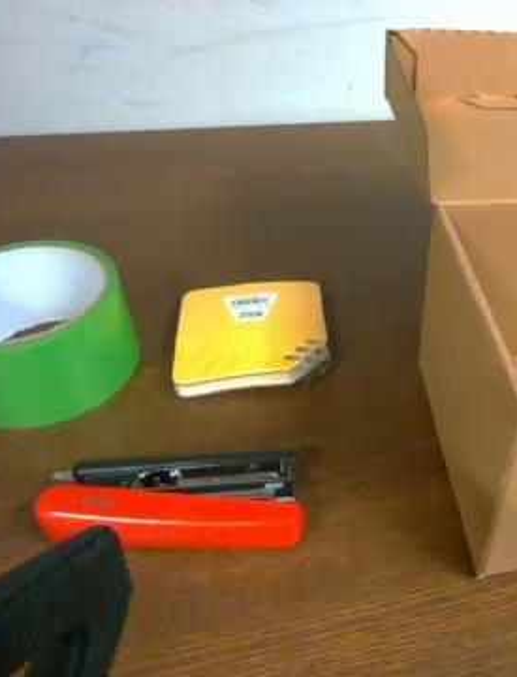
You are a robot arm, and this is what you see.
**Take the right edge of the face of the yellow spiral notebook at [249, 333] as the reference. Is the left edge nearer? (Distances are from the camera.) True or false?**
false

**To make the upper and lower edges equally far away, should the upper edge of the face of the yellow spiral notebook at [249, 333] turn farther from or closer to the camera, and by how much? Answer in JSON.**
{"turn": "closer", "degrees": 49}

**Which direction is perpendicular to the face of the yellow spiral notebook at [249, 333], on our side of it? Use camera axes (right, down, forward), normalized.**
[-0.13, -0.74, -0.66]

